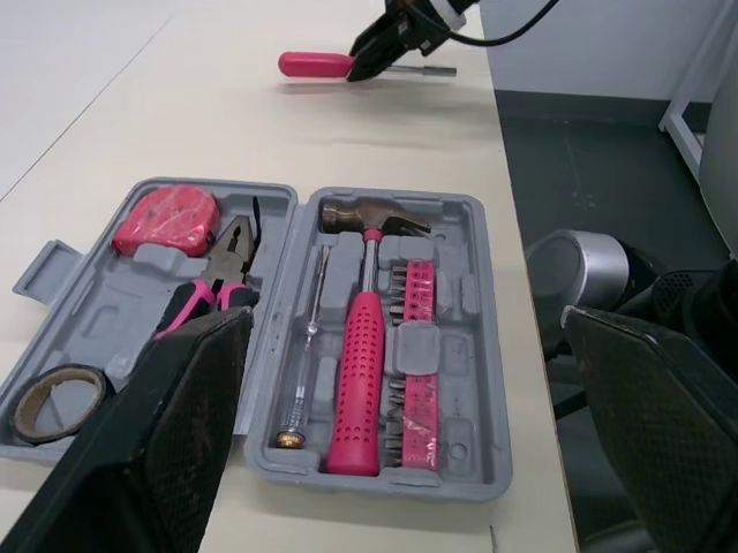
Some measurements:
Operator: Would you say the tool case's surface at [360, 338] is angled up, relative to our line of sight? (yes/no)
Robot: yes
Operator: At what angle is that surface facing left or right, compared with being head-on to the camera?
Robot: 2° left
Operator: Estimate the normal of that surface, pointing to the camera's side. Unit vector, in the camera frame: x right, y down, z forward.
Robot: (-0.01, -0.64, -0.77)
